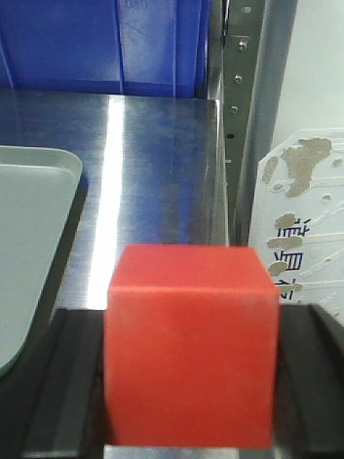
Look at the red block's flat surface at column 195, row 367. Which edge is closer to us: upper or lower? the upper edge
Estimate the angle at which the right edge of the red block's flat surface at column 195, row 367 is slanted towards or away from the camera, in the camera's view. 5° away from the camera
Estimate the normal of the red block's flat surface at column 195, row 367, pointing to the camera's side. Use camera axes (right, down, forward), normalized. (0.03, 0.23, -0.97)
